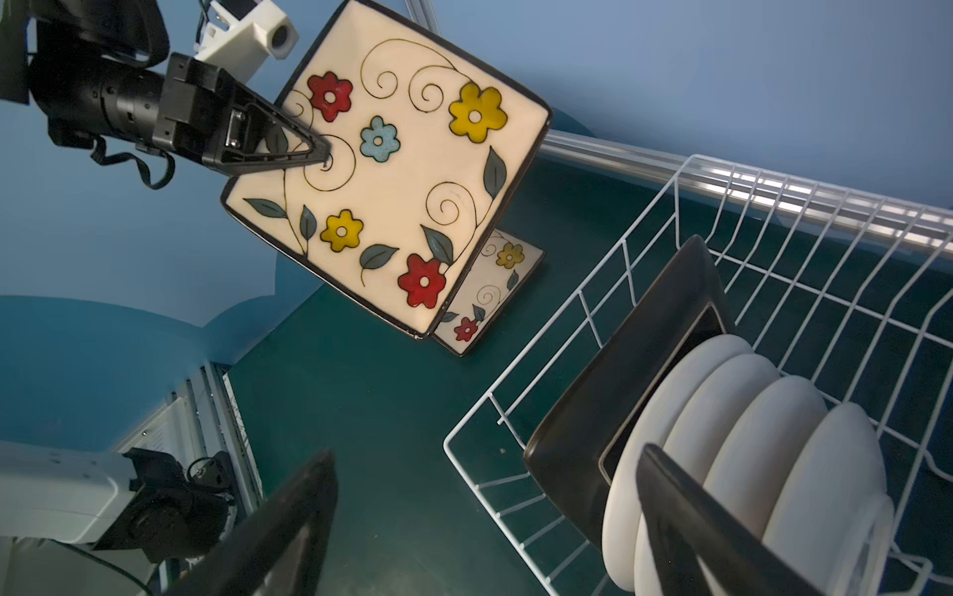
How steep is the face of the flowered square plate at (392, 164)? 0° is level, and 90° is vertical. 41°
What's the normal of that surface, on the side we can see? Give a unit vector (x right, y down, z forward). (0.00, 0.03, -1.00)
